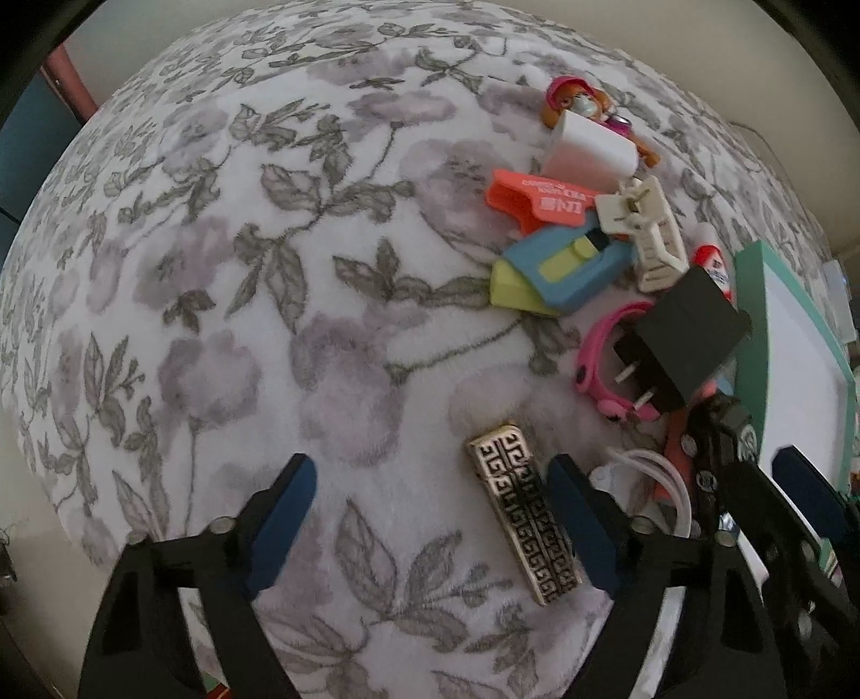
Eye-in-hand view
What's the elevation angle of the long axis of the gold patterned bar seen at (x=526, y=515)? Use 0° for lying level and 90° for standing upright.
1°
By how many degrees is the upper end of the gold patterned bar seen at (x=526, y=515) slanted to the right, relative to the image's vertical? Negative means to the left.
-22
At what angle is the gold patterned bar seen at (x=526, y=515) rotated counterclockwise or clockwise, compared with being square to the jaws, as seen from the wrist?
Counterclockwise by 25°
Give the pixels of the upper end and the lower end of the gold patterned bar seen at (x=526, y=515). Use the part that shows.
(x=491, y=430) and (x=559, y=599)
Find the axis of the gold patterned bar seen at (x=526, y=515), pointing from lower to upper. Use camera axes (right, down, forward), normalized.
x=-0.39, y=-0.90, z=0.20
